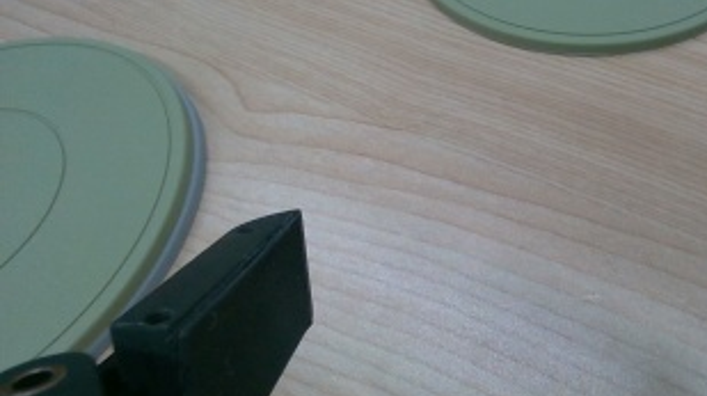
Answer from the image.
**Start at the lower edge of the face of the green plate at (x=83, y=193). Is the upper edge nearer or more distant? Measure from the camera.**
More distant.

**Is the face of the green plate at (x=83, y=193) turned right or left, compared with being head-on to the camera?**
Left.

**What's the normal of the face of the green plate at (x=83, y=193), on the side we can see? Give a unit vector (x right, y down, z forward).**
x=-0.27, y=-0.49, z=-0.82

